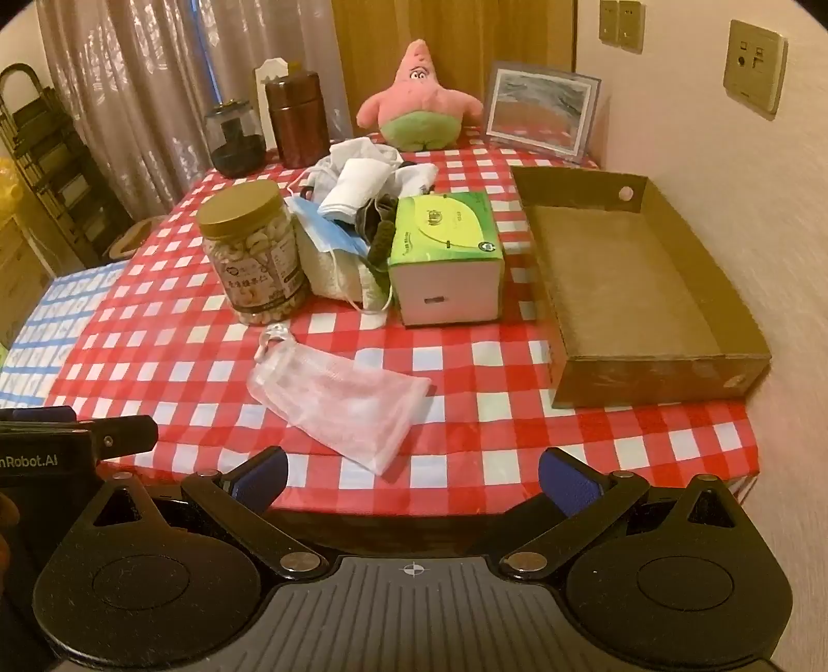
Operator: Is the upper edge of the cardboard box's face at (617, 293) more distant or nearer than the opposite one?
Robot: More distant
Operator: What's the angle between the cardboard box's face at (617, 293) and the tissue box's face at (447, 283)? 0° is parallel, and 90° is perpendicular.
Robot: 88°
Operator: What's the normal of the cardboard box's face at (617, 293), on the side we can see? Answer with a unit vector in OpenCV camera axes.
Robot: [-0.10, -0.66, -0.74]
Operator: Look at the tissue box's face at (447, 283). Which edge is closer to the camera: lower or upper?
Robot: Upper
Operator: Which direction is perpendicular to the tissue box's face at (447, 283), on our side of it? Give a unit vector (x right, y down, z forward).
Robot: [-0.03, 0.73, -0.69]
